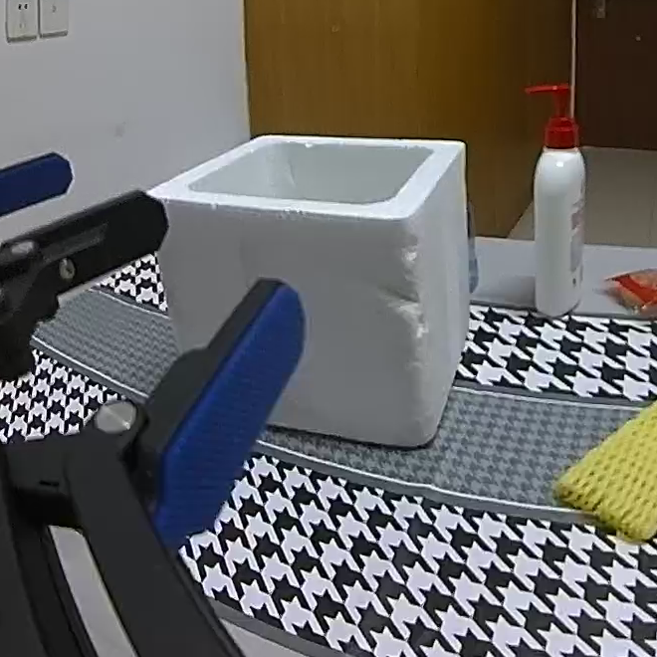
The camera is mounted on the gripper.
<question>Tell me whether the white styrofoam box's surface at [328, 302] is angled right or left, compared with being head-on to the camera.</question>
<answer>left</answer>
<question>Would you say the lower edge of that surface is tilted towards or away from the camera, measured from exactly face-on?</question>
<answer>away</answer>
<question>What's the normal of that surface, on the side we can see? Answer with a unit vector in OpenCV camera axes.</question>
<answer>x=-0.35, y=0.50, z=-0.79</answer>
